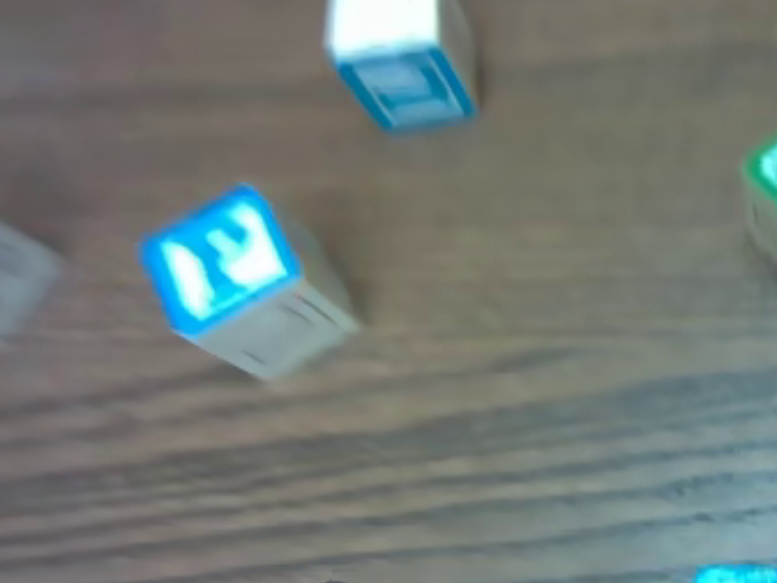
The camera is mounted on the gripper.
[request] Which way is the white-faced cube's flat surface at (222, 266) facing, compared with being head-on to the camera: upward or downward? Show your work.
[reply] Normal (right, down, forward): x=-0.42, y=-0.42, z=-0.81
Result: up
